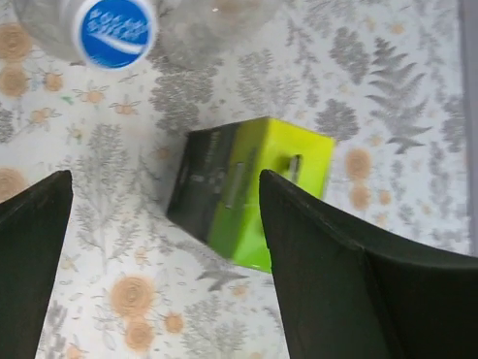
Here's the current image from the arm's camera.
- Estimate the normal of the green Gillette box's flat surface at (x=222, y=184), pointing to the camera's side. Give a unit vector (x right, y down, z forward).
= [-0.87, -0.27, -0.41]
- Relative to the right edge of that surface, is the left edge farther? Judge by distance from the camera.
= yes
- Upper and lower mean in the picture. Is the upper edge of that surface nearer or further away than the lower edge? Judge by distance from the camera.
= further away
